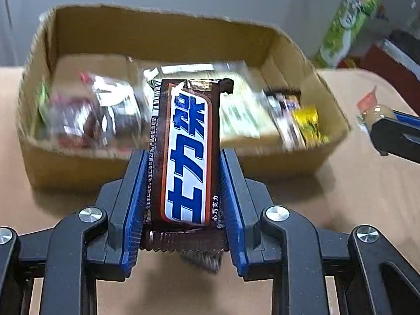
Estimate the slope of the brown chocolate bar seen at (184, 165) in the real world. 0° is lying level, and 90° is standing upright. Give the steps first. Ends: upper (188, 78); lower (180, 251)
Axis, lower to upper (right, down, forward): [0.01, -0.96, 0.29]
Up: [0.29, -0.58, -0.76]
Result: 20°
